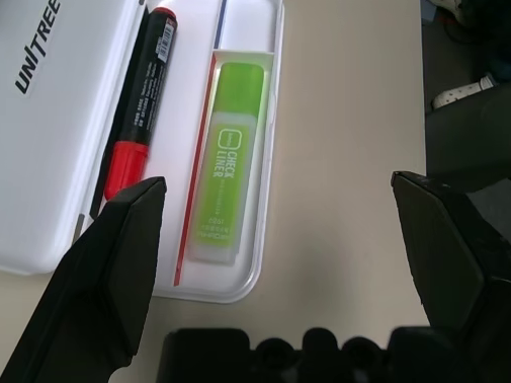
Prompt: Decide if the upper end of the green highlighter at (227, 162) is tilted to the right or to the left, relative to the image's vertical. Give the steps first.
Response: Ends: upper (244, 62); lower (210, 261)
Result: to the right

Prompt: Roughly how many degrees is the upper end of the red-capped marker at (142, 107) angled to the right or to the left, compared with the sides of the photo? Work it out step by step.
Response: Ends: upper (167, 9); lower (118, 202)
Result: 15° to the right

